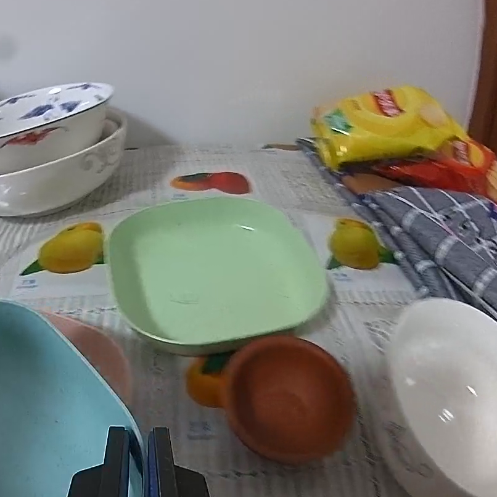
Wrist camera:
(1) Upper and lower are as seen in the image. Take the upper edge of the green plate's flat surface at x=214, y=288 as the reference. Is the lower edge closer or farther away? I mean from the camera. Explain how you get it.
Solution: Normal (right, down, forward): x=0.11, y=-0.78, z=-0.62
Result: Closer.
